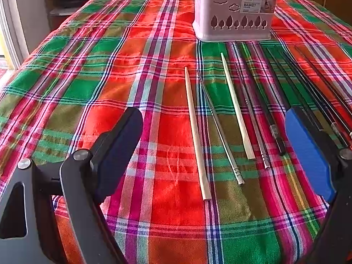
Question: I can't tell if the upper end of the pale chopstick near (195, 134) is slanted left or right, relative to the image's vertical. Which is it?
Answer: Left

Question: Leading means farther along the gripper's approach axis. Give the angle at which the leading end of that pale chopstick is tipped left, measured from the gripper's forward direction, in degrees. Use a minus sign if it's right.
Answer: 10

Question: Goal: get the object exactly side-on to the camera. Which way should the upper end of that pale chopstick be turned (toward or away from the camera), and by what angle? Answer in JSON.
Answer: {"turn": "toward", "degrees": 43}

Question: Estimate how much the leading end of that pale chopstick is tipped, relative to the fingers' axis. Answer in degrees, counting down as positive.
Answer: -15

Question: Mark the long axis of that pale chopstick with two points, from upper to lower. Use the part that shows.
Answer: (185, 67) and (207, 199)

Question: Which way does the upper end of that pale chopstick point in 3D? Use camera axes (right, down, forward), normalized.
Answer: x=-0.05, y=-0.77, z=0.63

